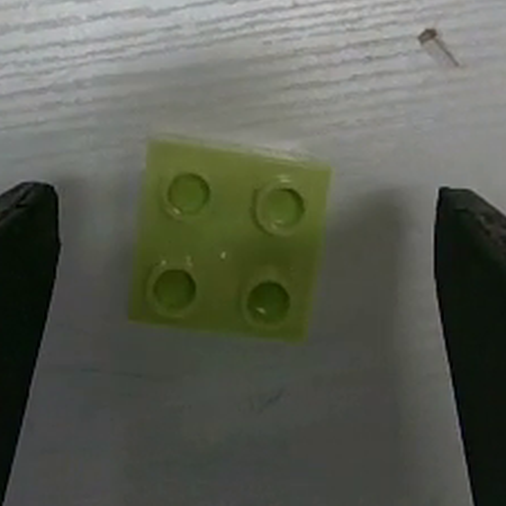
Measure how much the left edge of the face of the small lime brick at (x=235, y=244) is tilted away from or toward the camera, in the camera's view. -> toward by 3°
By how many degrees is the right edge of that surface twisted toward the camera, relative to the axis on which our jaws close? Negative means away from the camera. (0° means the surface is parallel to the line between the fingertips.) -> -6
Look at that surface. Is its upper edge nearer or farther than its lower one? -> nearer
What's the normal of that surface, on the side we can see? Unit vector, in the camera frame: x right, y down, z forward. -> (0.08, 0.20, -0.98)
